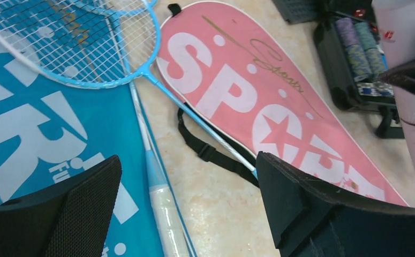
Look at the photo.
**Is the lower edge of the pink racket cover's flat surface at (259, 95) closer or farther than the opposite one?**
Closer

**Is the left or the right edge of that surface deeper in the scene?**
Right

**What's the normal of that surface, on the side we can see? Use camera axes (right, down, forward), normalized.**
x=0.41, y=-0.31, z=-0.86

